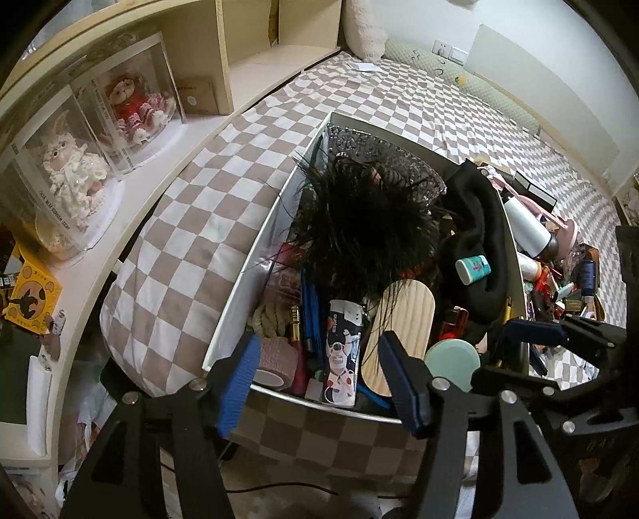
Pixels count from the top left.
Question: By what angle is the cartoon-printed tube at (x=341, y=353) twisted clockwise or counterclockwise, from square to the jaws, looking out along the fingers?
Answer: CW by 6 degrees

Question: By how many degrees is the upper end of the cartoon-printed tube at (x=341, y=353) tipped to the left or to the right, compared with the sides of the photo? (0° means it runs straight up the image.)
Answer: Right by 6 degrees

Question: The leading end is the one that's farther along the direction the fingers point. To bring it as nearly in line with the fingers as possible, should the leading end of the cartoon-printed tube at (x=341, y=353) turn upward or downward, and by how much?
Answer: Turn it down by 63 degrees

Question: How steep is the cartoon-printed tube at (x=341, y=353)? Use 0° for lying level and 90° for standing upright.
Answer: 13 degrees

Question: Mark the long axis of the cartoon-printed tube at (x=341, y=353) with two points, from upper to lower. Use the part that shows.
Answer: (x=346, y=300) and (x=336, y=406)

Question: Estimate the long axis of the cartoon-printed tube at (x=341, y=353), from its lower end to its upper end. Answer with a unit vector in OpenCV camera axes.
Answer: [0.09, -0.96, 0.27]

